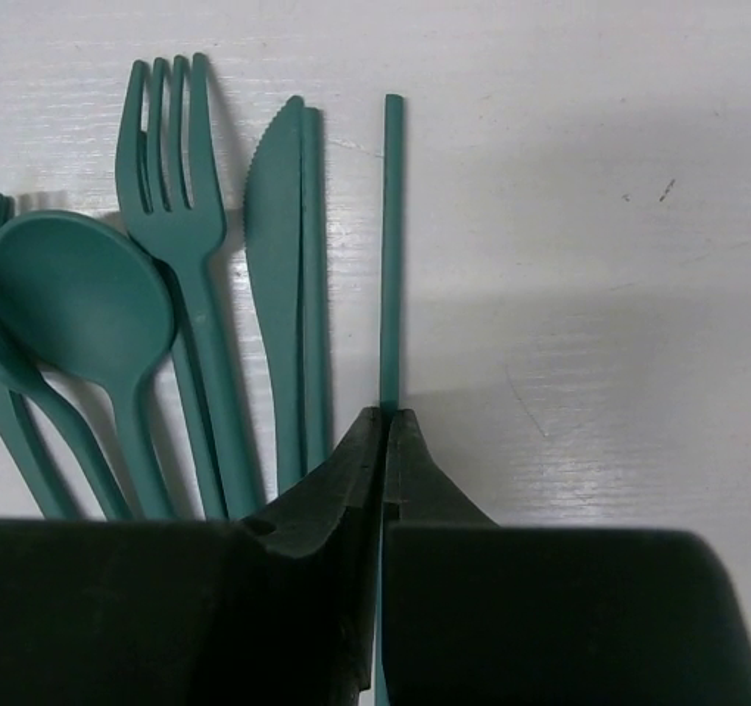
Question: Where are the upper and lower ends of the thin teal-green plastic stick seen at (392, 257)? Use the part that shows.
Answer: (395, 94) and (389, 408)

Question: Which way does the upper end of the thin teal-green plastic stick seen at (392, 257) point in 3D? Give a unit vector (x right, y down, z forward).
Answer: [0.02, -0.98, -0.20]

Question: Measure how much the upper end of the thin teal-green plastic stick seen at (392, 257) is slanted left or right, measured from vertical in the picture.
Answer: Right by 1 degree.

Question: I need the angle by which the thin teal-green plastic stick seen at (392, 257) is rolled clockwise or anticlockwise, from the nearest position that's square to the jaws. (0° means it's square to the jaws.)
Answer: Clockwise by 2 degrees.

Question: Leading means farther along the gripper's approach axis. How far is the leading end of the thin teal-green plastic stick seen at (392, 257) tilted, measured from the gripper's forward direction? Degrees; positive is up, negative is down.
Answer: 51

